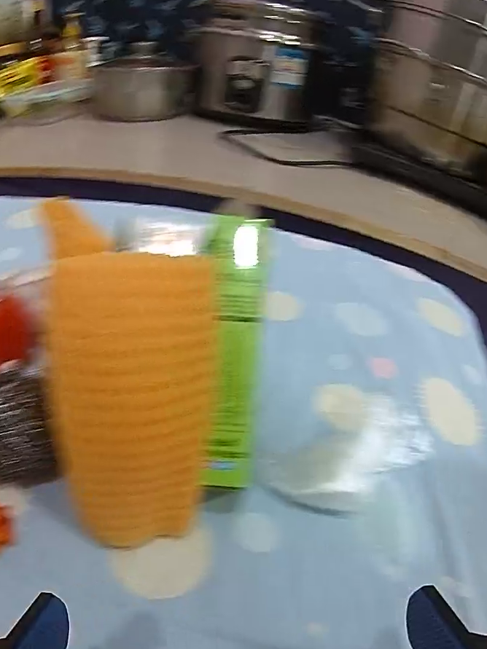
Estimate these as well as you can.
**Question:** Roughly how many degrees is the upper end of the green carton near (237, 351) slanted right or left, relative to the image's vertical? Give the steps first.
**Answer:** Ends: upper (244, 215); lower (229, 488)
Result: right by 3°

